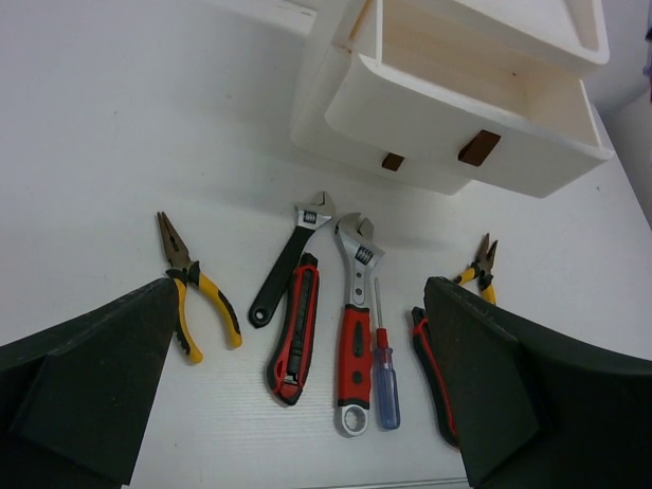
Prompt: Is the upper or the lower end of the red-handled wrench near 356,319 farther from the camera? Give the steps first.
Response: Ends: lower 351,435; upper 361,213
Axis, upper to lower (right, down, forward): x=-0.08, y=0.86, z=-0.50
Result: Upper

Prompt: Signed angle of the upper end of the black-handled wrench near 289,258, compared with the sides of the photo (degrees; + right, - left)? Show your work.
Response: Ends: upper 325,192; lower 252,325
Result: 29

